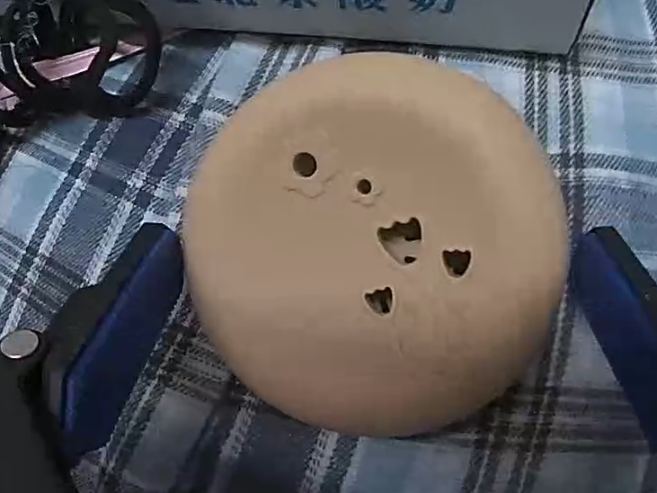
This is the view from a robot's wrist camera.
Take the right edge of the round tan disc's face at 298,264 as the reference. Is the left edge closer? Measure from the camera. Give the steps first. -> Normal (right, down, forward): [-0.26, -0.01, -0.96]
Result: No
